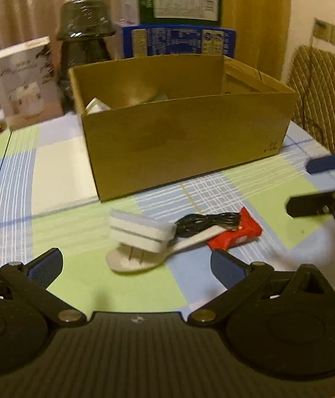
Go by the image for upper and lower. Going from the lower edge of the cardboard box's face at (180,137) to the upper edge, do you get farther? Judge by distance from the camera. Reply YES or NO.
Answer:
NO
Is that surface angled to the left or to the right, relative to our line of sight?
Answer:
To the right
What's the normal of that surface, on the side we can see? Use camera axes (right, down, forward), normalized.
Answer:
x=0.39, y=0.71, z=-0.58
